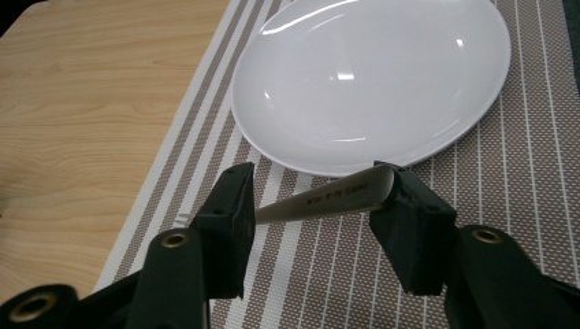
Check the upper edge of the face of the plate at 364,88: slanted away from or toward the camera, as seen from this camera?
Away.
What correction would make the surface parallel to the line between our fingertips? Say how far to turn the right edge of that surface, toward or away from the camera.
Turn it 18 degrees away from the camera.
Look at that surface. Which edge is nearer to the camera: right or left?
Right.
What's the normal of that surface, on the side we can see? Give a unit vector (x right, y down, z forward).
x=-0.30, y=-0.44, z=-0.84
